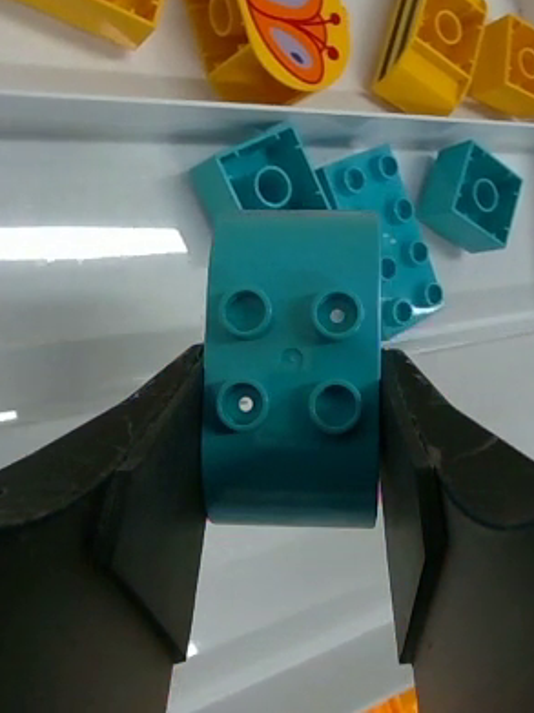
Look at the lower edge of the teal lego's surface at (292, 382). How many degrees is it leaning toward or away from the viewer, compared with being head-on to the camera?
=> toward by 1 degree
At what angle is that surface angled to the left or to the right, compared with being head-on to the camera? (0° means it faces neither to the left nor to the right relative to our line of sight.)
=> left by 5 degrees
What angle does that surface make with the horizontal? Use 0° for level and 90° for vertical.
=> 37 degrees
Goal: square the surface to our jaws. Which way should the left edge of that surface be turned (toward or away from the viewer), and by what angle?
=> turn it toward the viewer by 2 degrees
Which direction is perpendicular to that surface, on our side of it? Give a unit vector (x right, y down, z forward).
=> x=-0.13, y=-0.05, z=-0.99
